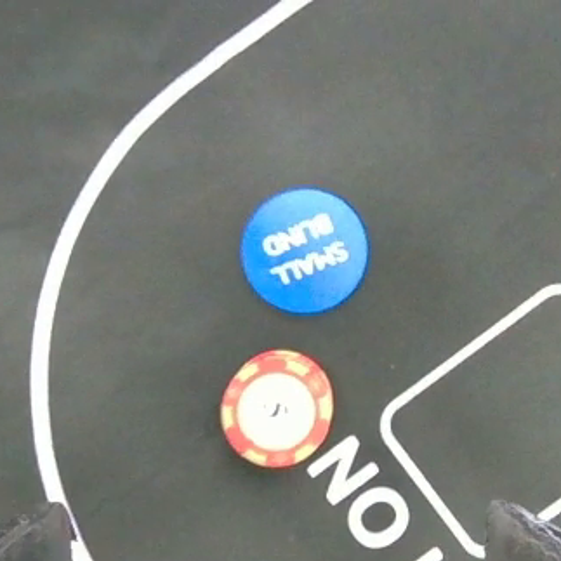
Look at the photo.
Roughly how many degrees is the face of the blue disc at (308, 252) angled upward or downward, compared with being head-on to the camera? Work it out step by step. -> Normal (right, down, forward): (-0.02, -0.20, -0.98)
Result: Up by 14 degrees
